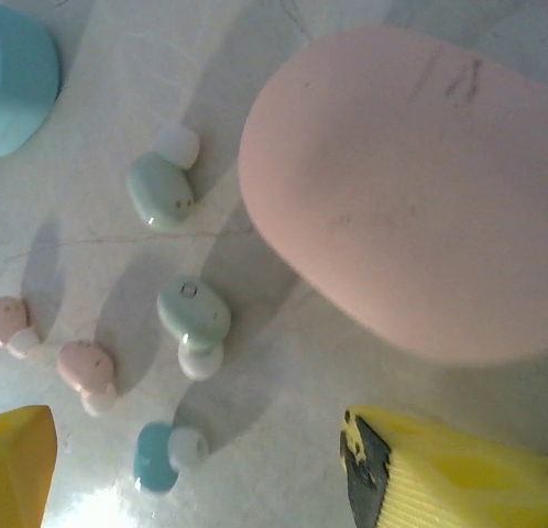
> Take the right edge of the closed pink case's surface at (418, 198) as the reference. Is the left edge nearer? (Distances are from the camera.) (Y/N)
N
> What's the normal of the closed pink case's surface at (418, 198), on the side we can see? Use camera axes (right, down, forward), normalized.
[-0.46, 0.16, -0.88]
